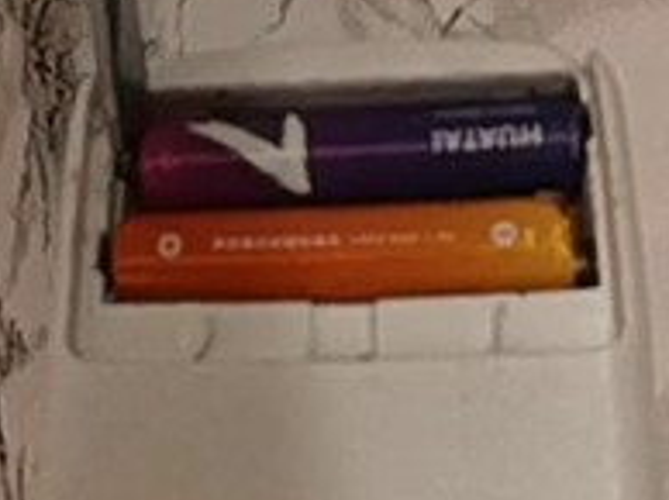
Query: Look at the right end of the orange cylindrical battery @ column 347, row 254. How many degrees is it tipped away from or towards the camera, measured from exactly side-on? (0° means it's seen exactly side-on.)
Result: towards by 5 deg
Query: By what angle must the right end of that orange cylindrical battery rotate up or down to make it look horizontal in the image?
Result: turn it down by 3 deg
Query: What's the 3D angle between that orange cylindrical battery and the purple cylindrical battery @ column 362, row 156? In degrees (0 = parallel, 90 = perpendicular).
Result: 2 deg
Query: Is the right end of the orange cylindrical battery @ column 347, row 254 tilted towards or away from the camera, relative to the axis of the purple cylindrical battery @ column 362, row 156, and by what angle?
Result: 0 deg
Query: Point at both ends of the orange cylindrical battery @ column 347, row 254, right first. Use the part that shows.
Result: column 579, row 241 and column 114, row 262
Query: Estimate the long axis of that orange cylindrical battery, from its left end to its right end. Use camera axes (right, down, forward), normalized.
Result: [1.00, -0.04, -0.09]
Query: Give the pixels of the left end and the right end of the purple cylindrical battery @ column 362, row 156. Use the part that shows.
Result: column 138, row 160 and column 585, row 149
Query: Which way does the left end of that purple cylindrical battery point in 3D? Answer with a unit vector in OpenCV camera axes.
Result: [-1.00, 0.02, 0.09]
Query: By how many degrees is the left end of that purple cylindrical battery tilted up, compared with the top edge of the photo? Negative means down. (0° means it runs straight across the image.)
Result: -1
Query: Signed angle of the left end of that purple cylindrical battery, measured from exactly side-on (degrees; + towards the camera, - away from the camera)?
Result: -4
